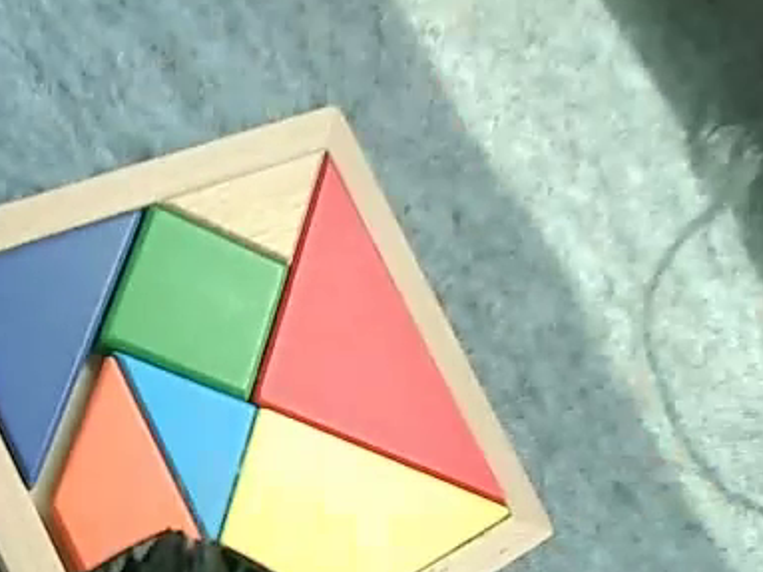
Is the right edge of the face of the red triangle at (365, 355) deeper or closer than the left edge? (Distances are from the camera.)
Deeper.

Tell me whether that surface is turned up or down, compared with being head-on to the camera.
Up.

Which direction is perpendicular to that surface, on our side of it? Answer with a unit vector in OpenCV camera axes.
(0.50, -0.36, -0.79)

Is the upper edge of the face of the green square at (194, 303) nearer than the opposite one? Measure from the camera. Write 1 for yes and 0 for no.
0

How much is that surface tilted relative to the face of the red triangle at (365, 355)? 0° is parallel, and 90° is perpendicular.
0°.

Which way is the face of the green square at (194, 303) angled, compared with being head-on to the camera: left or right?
Right.

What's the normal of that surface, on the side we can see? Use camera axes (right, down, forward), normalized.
(0.49, -0.36, -0.79)

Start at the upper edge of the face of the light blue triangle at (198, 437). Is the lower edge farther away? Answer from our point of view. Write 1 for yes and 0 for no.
0

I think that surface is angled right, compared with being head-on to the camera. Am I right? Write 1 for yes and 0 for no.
1

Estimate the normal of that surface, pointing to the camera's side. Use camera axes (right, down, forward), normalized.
(0.49, -0.36, -0.80)

